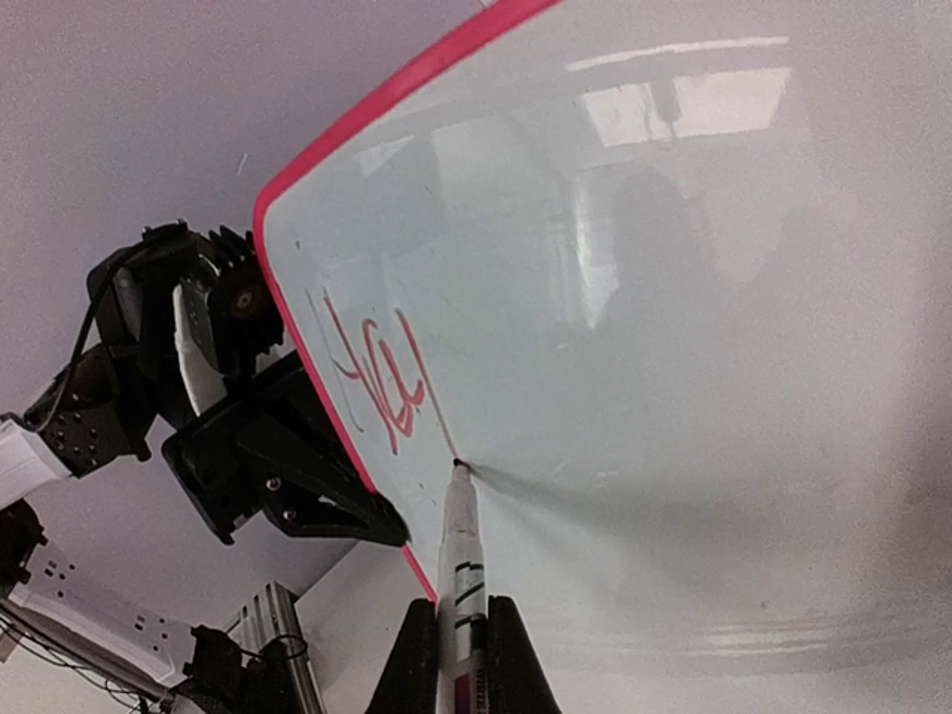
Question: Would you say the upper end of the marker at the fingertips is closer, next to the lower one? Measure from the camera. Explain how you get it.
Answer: Ends: upper (459, 460); lower (464, 713)
Axis, lower to upper (right, down, forward): [-0.04, -0.29, 0.96]
Result: No

